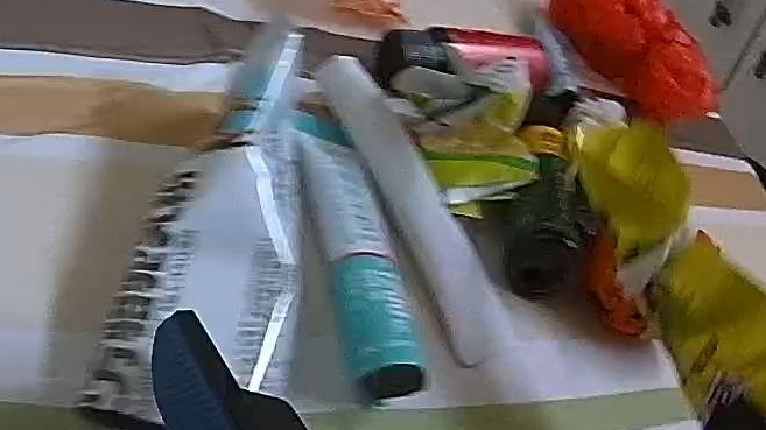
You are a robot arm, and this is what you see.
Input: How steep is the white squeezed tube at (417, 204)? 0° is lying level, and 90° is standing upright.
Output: 7°
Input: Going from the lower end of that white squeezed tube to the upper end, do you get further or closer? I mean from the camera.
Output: Further
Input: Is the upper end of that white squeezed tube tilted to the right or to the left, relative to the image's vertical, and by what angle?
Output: 29° left
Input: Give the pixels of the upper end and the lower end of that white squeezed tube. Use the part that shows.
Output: (327, 60) and (492, 355)
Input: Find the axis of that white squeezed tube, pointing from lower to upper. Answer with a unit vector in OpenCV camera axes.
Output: x=-0.48, y=-0.82, z=0.30
